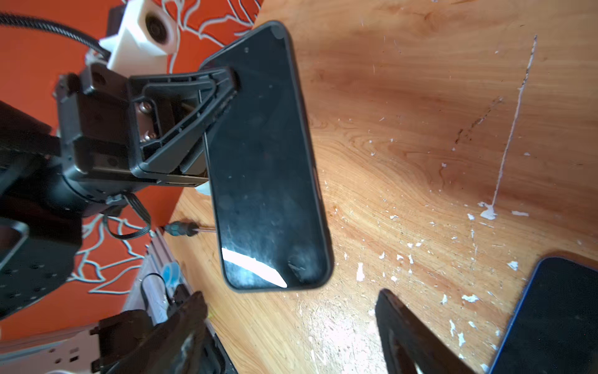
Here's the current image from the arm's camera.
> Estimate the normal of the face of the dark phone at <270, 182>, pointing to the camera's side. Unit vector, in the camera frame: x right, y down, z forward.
(-0.41, -0.03, -0.91)
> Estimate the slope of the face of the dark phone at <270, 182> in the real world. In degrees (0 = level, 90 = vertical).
16 degrees
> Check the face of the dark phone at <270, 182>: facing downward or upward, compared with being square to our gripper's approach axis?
Upward
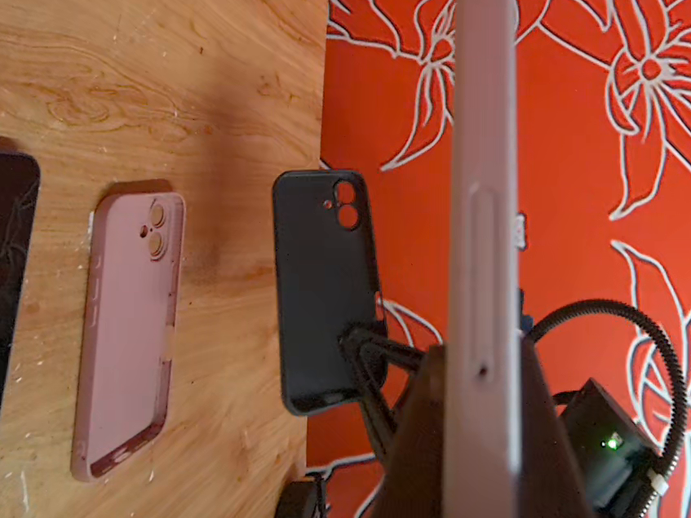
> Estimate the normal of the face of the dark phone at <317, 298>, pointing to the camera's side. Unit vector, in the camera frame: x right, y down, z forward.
(0.50, -0.06, -0.87)
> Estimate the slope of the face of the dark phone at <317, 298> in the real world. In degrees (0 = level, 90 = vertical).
43 degrees
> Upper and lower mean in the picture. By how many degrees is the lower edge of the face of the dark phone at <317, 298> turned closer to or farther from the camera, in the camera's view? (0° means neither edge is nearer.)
Closer to the camera by 1 degree
